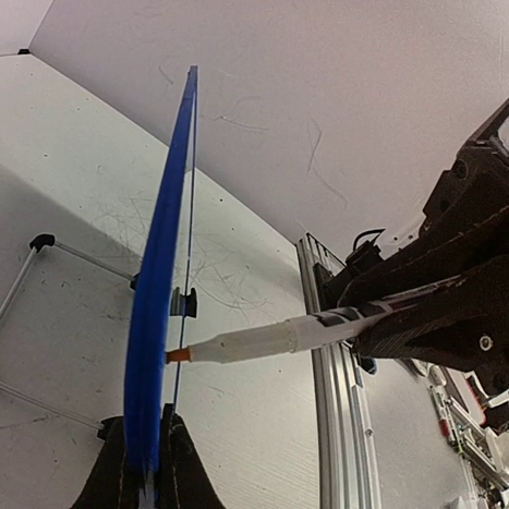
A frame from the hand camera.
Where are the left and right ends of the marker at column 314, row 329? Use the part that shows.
column 167, row 363 and column 458, row 281
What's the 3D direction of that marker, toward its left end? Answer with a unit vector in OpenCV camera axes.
[-0.95, 0.19, -0.25]
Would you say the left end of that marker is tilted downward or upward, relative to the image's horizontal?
Down.
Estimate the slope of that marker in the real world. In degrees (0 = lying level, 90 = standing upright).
40°.
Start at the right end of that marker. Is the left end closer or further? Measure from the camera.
Closer.
